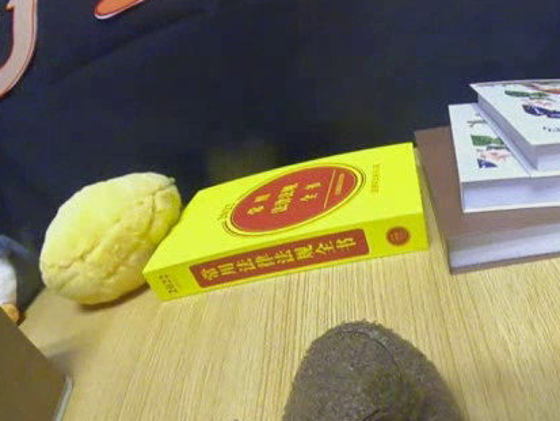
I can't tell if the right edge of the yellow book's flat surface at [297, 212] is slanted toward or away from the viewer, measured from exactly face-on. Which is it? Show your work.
Normal (right, down, forward): (-0.33, -0.83, -0.44)
Result: Toward the viewer.
